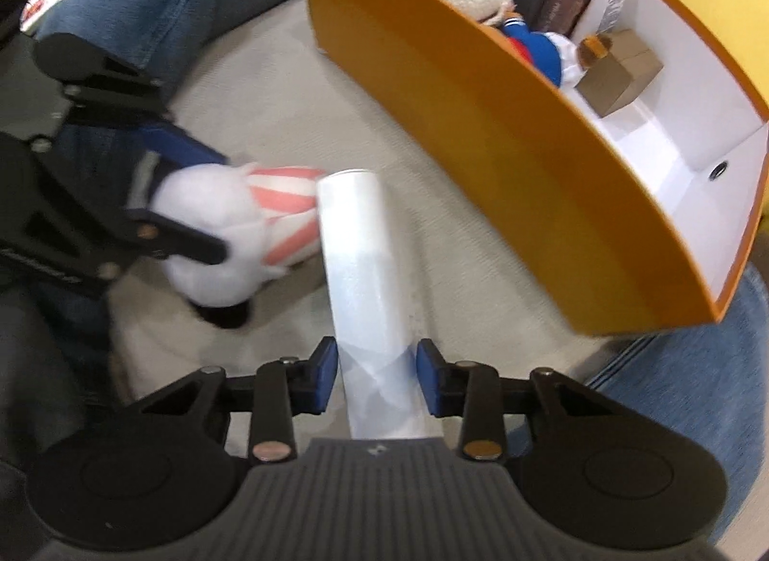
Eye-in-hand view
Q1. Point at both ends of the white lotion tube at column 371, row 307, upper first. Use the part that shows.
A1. column 354, row 169 and column 389, row 444

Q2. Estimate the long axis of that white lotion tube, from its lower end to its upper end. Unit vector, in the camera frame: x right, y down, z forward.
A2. x=-0.13, y=-0.98, z=0.17

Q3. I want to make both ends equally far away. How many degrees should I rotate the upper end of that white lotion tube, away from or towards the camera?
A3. turn it 6° towards the camera

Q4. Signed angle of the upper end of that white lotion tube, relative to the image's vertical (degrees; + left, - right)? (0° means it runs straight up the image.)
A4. 7

